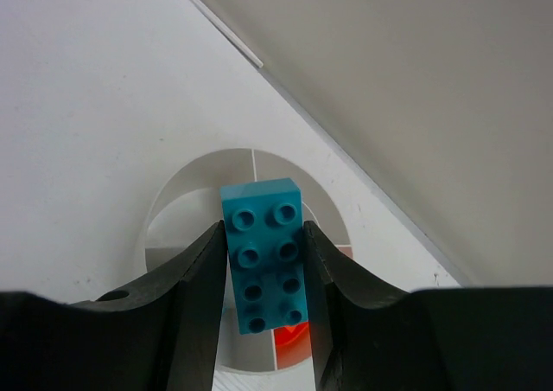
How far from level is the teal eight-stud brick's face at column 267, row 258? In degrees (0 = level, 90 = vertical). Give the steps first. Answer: Normal (right, down, forward): x=0.17, y=0.26, z=-0.95
Up: x=0.45, y=-0.38, z=-0.81
Result: 42°
